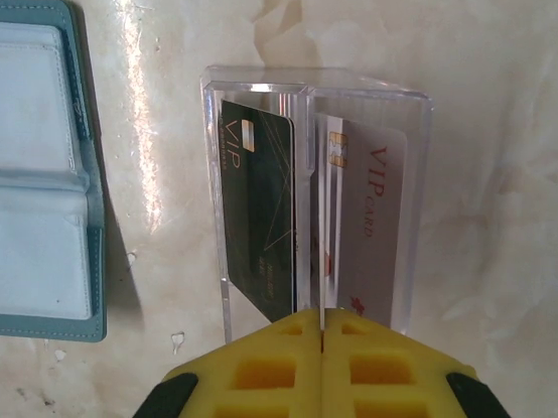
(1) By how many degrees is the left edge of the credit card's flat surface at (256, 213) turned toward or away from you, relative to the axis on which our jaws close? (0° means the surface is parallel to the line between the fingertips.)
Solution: away by 51 degrees
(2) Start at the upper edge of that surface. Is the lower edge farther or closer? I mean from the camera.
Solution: farther
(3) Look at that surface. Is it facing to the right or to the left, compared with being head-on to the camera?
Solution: left
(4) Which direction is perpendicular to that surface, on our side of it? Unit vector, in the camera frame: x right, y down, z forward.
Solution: x=-0.83, y=0.24, z=-0.50
